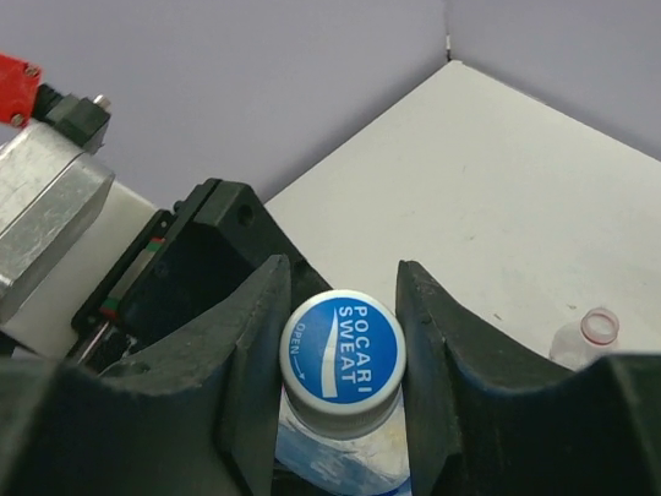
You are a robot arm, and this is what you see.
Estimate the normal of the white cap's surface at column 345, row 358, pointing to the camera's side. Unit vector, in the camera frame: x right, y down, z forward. (0.02, -0.44, -0.90)
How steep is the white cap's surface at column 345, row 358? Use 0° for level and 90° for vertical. 16°.
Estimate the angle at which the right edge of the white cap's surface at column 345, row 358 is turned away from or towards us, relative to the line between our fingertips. Away by 3°.
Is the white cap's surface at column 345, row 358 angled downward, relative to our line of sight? No.
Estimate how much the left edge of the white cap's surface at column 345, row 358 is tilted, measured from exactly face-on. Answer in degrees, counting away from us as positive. -3
